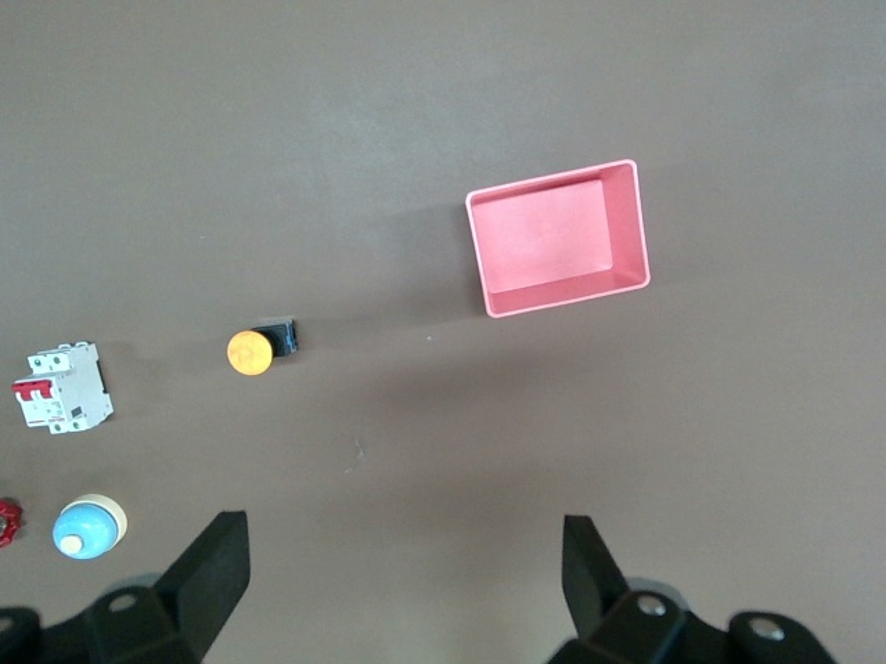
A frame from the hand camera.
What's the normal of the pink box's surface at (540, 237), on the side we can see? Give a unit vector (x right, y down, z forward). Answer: (0.03, 0.23, -0.97)
